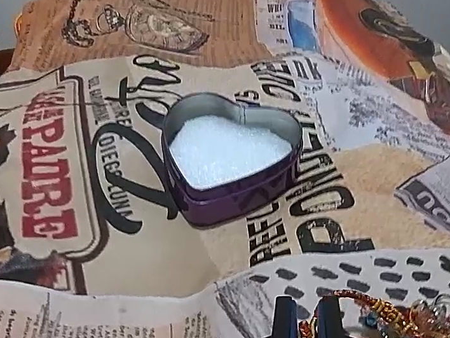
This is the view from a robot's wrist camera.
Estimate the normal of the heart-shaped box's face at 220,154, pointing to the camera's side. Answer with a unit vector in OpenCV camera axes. (-0.02, -0.72, -0.69)
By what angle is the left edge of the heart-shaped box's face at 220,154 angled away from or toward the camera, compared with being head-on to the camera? 2 degrees away
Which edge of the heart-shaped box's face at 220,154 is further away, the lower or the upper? Upper
